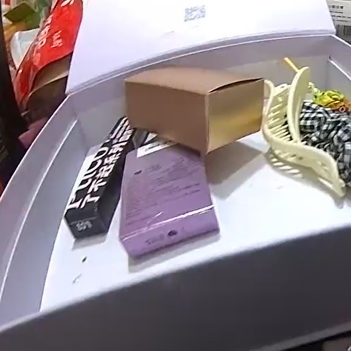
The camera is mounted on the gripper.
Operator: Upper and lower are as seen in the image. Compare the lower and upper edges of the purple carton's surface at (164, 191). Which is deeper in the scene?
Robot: upper
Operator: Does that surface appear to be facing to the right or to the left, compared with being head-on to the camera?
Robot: left
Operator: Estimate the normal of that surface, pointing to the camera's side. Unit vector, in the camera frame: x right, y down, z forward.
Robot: [-0.26, -0.80, -0.54]
